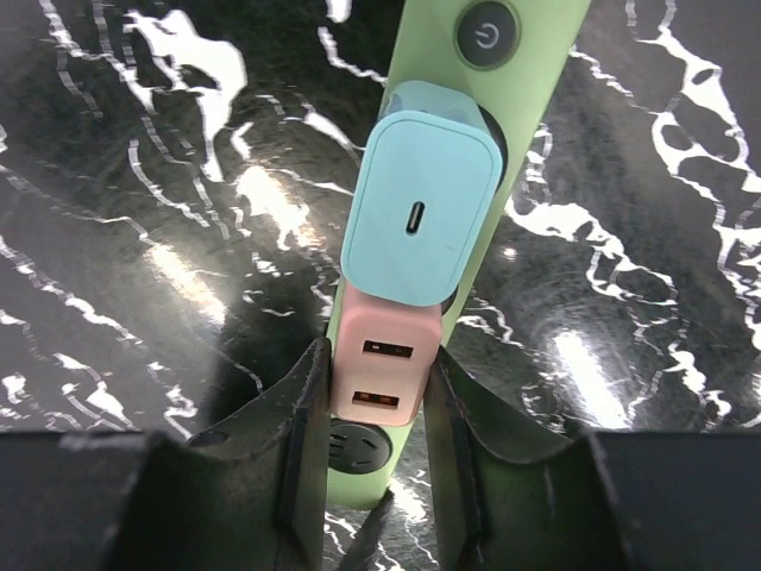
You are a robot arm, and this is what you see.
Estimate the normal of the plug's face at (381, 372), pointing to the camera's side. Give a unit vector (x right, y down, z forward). (-0.06, 0.54, -0.84)
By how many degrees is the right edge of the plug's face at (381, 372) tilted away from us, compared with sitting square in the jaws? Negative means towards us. -3
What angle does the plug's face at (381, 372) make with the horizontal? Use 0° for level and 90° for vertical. 1 degree.
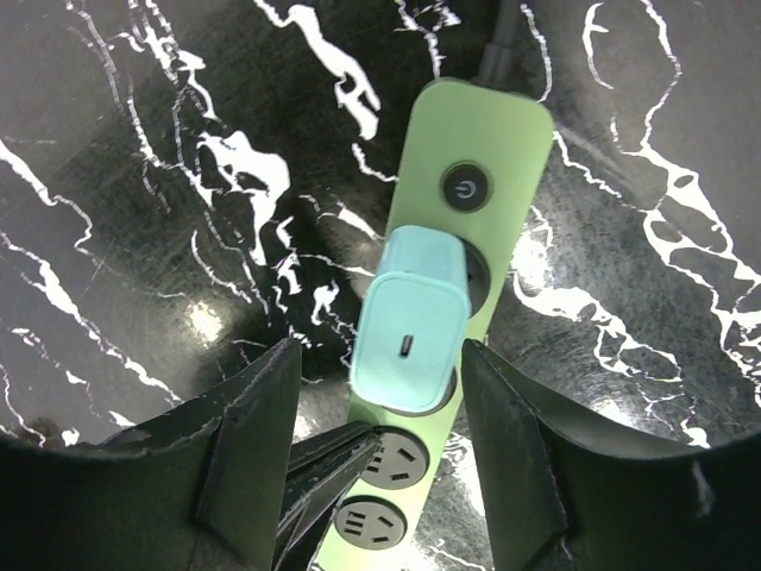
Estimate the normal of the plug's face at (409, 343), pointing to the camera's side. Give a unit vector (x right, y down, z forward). (-0.08, 0.37, -0.92)
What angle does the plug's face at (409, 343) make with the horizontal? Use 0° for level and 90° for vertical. 4 degrees.
